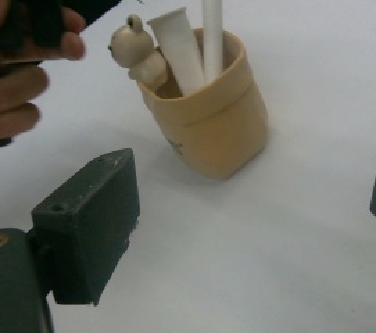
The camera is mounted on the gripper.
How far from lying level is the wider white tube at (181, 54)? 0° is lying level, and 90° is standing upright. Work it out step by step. Ends: lower (196, 91); upper (166, 13)
Axis, upper to lower (right, down, forward): [0.38, 0.86, 0.33]
Up: [-0.39, -0.60, -0.70]
Result: 64 degrees.
